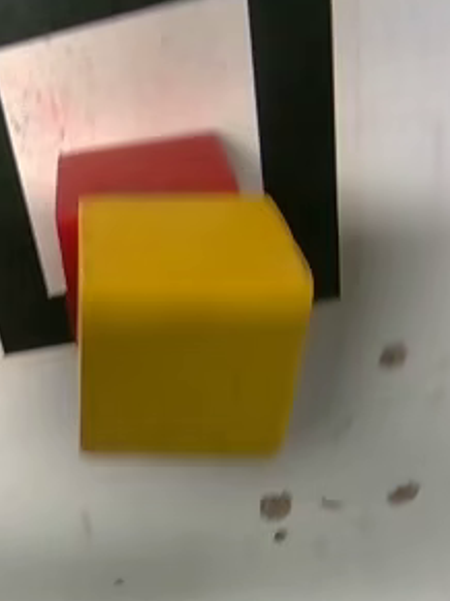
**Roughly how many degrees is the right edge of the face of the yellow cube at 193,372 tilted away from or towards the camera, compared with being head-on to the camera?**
Away from the camera by 6°

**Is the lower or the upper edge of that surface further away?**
The lower edge

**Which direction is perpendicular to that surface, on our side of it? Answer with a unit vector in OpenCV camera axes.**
(0.13, 0.47, -0.87)

